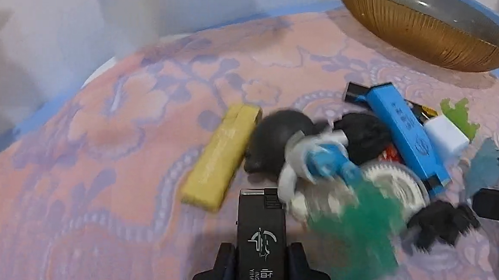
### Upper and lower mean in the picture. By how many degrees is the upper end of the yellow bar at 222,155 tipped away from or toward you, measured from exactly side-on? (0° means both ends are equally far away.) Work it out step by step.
Ends: upper 251,103; lower 195,208
Axis, lower to upper (right, down, forward): [0.34, -0.71, 0.62]
Result: 35 degrees away

